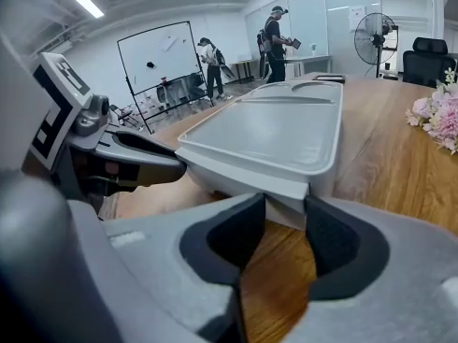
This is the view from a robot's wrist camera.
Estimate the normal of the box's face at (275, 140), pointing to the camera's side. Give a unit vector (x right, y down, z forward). (-0.37, -0.67, -0.65)
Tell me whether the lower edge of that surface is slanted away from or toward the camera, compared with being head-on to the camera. Toward the camera
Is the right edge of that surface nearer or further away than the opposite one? Nearer
